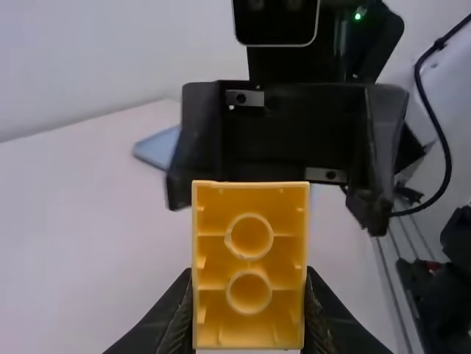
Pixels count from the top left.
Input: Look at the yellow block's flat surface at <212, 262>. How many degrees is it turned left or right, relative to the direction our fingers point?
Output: Right by 2 degrees.
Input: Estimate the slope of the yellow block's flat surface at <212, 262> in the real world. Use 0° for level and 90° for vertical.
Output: 57 degrees.
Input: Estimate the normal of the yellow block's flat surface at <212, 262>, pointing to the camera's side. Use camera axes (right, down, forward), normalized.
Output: (0.00, -0.12, -0.99)
